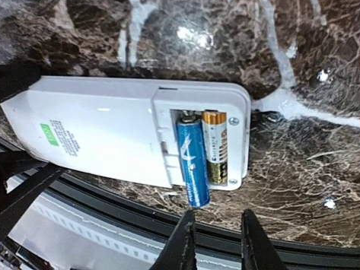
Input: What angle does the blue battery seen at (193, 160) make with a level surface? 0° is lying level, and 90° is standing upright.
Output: 12 deg.
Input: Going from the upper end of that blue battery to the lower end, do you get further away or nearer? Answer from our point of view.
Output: Further away.
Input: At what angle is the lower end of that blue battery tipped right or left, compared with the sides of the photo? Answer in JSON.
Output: {"direction": "right", "degrees": 9}
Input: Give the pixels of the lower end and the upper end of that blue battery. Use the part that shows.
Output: (201, 207) and (187, 114)
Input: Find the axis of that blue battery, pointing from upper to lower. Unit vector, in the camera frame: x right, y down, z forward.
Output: [0.14, 0.87, 0.47]
